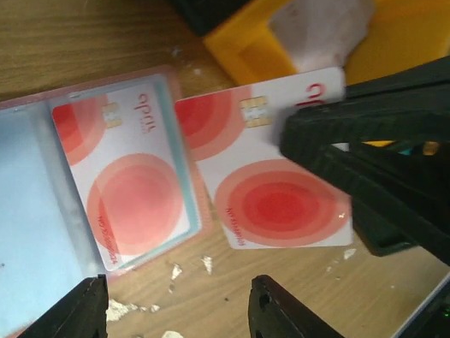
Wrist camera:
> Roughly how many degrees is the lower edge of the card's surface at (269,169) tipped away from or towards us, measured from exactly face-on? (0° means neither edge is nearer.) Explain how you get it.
Normal (right, down, forward): (-0.12, 0.63, -0.77)
Result: 39° away
